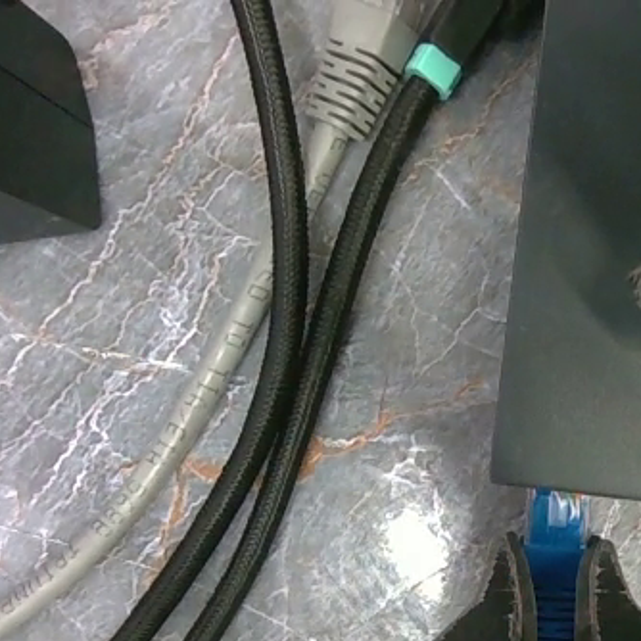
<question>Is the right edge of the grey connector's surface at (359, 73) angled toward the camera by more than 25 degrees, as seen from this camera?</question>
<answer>No.</answer>
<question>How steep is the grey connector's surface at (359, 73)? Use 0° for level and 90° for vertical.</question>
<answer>1 degree.</answer>
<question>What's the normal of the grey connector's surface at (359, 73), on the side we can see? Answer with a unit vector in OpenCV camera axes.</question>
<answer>x=-0.28, y=-0.07, z=-0.96</answer>
